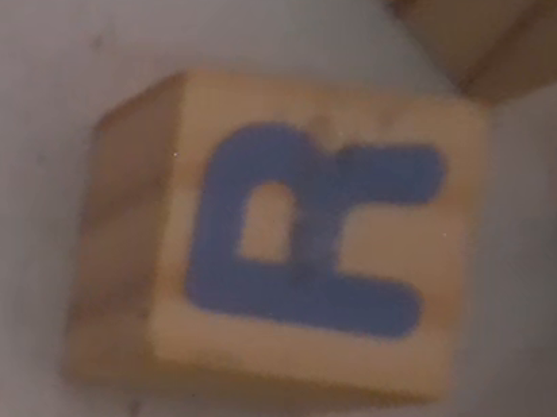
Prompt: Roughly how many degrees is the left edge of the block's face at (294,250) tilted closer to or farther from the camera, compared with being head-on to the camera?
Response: closer to the camera by 40 degrees

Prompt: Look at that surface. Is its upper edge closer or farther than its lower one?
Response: farther

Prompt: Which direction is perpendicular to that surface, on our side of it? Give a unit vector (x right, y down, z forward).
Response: x=0.62, y=-0.21, z=-0.75

